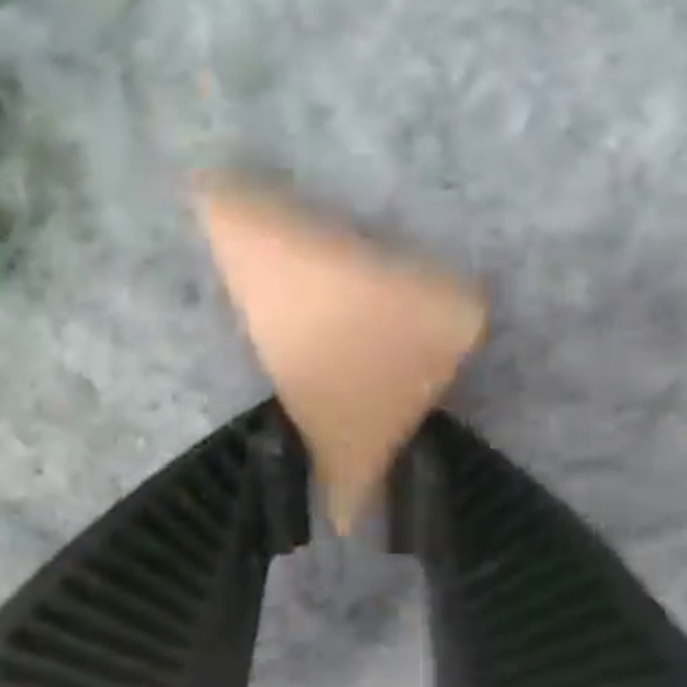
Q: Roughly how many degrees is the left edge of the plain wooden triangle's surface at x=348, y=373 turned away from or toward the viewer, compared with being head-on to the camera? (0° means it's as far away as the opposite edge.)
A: away by 5°
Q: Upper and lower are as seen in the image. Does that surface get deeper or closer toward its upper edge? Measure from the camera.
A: closer
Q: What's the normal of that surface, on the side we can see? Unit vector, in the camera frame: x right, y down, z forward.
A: [-0.08, 0.50, -0.86]
